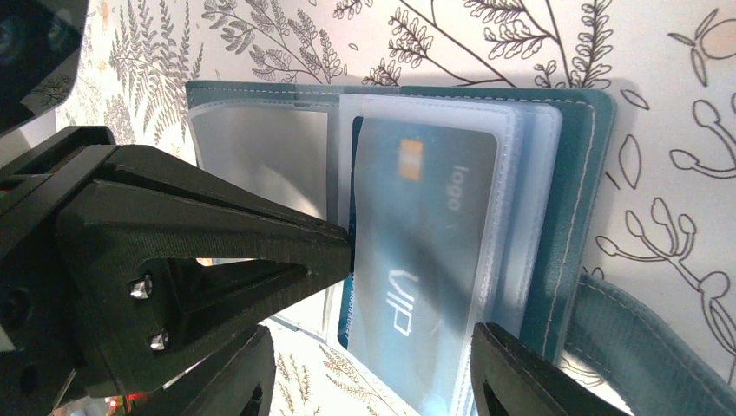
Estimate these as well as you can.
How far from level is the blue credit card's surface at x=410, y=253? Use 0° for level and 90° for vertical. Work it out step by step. Normal (right, down, forward): (-0.74, 0.13, -0.66)
Up: (-0.66, 0.14, -0.74)
Result: 6°
